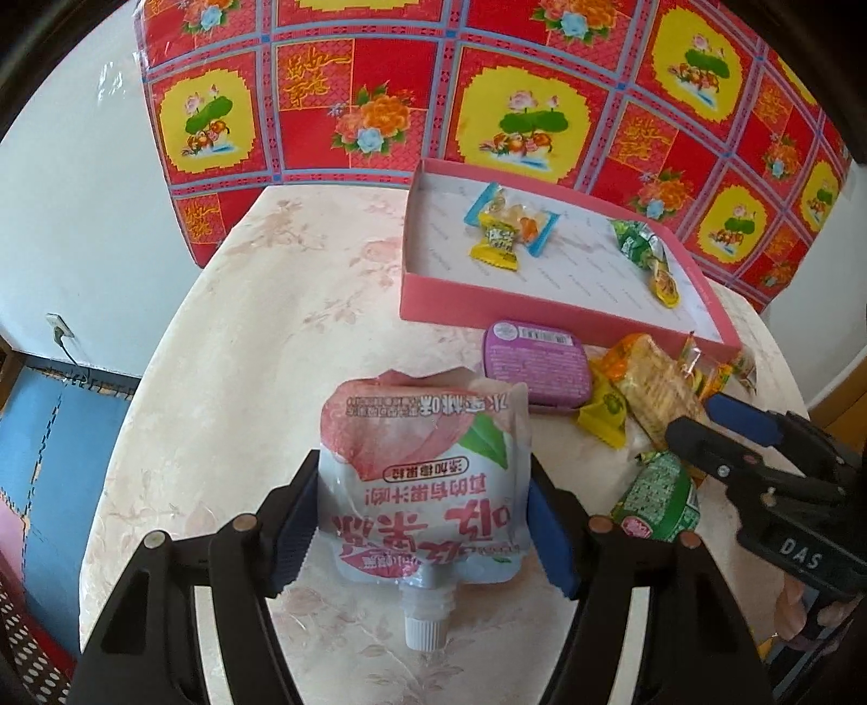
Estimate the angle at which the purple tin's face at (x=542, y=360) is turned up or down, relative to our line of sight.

37 degrees up

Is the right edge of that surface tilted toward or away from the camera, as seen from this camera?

away

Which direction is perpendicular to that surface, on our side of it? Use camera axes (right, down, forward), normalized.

(0.13, -0.57, -0.81)

